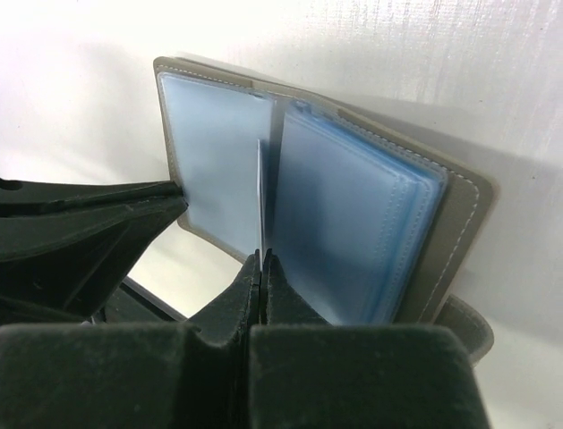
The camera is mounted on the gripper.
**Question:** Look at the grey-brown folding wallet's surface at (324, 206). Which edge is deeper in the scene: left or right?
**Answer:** left

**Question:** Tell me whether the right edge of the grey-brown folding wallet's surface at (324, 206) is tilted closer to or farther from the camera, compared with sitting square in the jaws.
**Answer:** closer

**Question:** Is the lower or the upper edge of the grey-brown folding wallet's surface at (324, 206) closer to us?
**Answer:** upper

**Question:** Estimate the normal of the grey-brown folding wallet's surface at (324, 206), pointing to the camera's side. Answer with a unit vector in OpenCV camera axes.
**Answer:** (-0.70, 0.36, -0.62)

